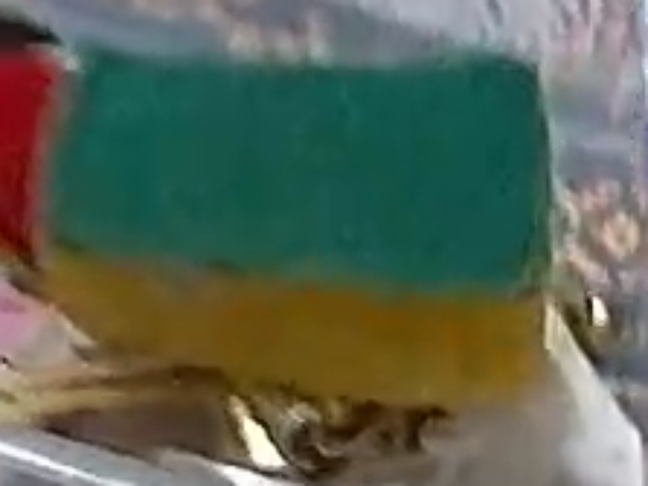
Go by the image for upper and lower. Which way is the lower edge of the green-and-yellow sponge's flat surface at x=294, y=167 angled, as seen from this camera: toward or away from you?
toward me

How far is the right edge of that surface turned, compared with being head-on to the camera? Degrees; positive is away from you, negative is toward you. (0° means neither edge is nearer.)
-3

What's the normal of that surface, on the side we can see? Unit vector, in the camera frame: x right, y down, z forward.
x=-0.03, y=-0.46, z=-0.89

